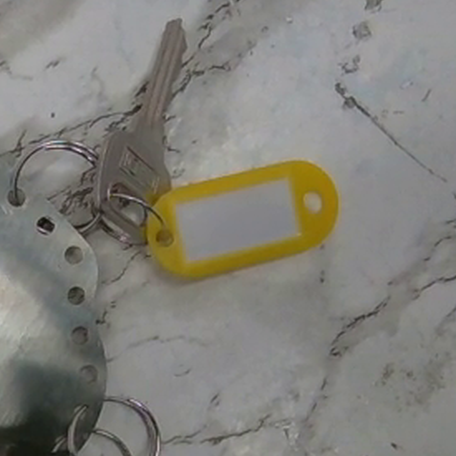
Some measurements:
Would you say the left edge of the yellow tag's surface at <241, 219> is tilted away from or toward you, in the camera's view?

Toward.

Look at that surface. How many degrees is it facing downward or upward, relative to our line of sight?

Up by 10°.

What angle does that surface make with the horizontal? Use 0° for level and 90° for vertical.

7°.

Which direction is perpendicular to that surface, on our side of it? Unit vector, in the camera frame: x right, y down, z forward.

(0.38, -0.15, -0.91)

